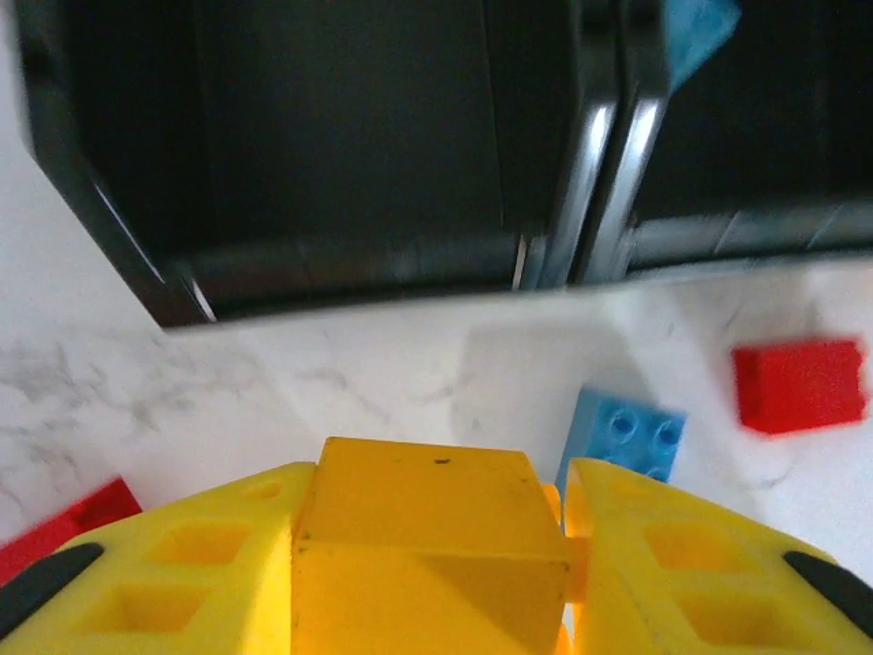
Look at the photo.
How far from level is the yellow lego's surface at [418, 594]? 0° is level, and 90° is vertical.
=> 14 degrees
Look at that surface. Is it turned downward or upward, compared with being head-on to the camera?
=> down
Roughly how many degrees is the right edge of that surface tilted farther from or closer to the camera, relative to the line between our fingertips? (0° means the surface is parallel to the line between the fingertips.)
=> 3 degrees farther
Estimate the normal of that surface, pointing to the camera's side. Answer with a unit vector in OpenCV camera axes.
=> x=0.04, y=0.31, z=-0.95
